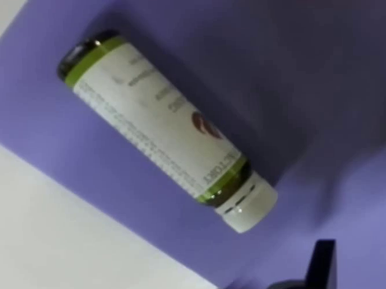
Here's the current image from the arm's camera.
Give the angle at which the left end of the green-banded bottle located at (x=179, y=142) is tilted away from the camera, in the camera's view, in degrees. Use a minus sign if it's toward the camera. 0
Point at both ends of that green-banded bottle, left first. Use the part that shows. (x=76, y=46) and (x=262, y=219)
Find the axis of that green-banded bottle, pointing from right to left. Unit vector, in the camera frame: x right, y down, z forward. (-0.70, -0.71, -0.03)
